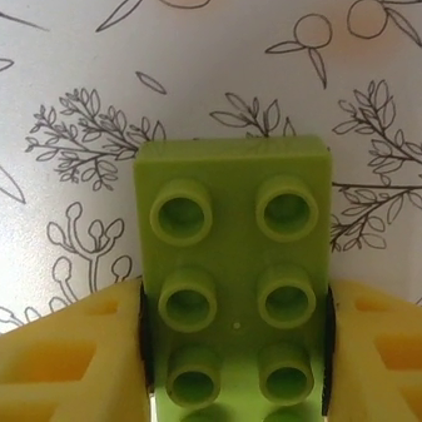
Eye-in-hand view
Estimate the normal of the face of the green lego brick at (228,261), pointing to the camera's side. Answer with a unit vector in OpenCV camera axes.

x=-0.03, y=0.40, z=-0.91

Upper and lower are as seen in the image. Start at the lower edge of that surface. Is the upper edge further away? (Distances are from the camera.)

No.

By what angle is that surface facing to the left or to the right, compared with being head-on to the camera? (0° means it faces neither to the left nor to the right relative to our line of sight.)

0 degrees.

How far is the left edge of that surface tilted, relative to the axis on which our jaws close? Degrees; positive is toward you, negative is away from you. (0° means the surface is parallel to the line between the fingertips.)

0

